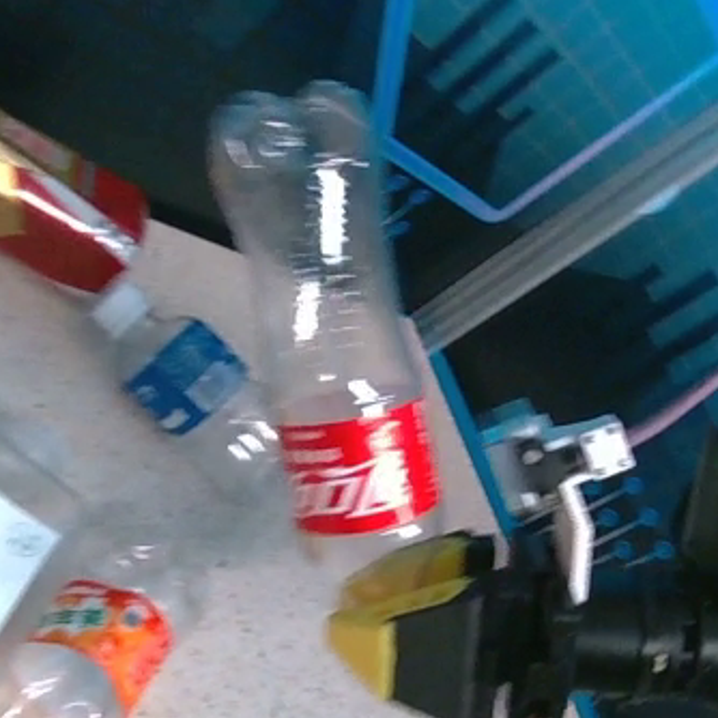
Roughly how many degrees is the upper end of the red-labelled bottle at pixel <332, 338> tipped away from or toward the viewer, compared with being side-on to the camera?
3° toward.
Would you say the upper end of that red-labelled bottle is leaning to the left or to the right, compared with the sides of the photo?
Left.
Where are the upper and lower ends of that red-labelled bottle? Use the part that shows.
<280, 88> and <381, 565>
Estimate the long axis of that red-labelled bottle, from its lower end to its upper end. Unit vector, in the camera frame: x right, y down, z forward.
(-0.20, -0.98, -0.07)
